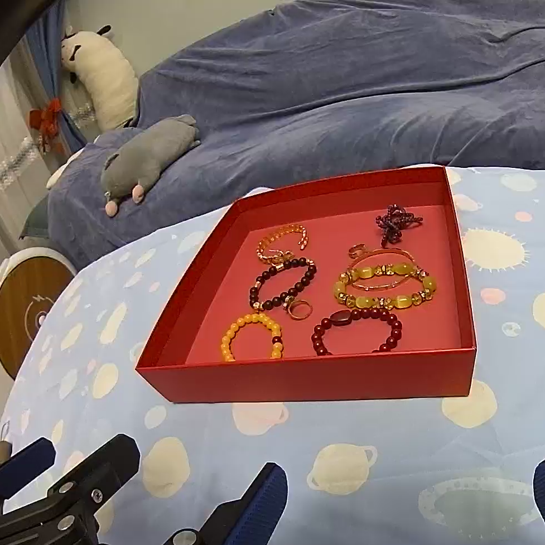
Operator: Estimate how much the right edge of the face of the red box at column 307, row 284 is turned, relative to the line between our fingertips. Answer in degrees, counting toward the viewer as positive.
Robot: 5
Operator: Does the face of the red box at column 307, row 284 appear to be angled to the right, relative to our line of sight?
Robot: No
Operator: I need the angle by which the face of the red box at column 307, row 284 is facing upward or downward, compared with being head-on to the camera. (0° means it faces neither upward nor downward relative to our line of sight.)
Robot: Up by 50 degrees
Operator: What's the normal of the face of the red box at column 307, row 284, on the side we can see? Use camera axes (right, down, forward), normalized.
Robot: [-0.38, -0.75, -0.55]
